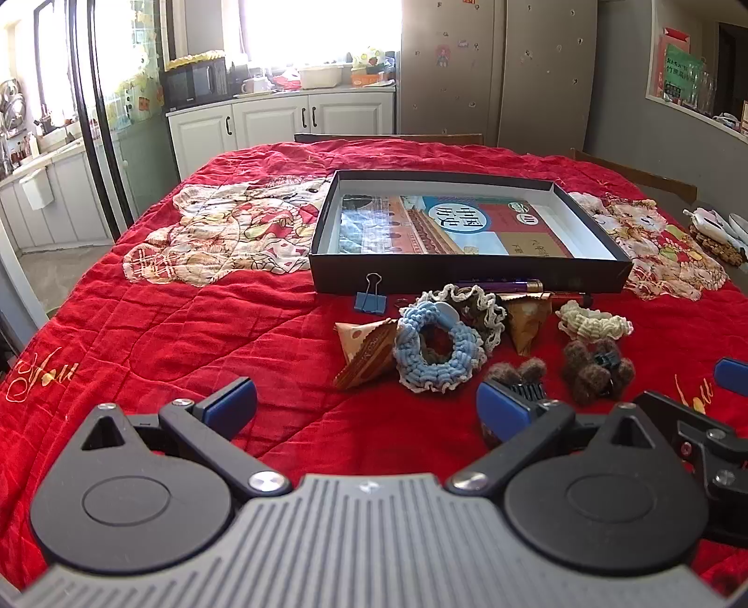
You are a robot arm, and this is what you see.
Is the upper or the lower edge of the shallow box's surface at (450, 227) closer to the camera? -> Lower
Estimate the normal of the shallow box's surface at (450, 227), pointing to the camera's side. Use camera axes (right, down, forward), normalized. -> [-0.01, -0.73, -0.68]
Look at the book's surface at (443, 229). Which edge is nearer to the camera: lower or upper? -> Lower
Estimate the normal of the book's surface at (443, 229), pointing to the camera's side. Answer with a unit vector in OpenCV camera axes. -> [0.00, -0.74, -0.67]
